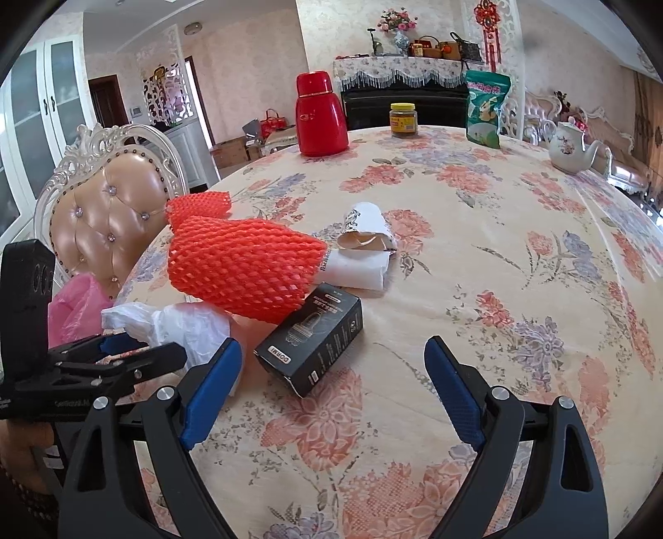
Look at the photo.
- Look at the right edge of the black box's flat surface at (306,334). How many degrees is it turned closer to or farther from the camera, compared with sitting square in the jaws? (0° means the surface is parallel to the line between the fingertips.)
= 8° closer.
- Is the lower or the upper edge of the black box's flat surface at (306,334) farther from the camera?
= Upper.
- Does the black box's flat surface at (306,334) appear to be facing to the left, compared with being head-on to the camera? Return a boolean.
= True
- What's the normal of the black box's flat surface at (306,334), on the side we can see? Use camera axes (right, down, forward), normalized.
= [-0.14, -0.75, -0.65]
